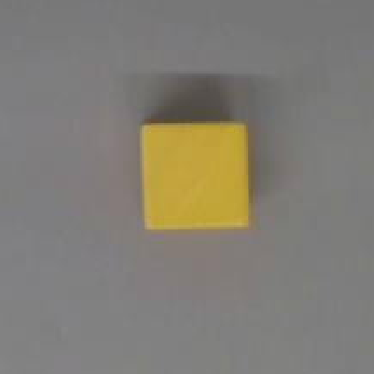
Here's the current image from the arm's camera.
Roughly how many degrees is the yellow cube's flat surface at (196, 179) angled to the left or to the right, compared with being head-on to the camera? 4 degrees right
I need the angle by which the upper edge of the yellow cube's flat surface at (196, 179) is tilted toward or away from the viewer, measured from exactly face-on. 2 degrees away
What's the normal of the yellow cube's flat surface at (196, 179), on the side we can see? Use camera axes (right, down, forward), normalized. [0.06, -0.03, -1.00]
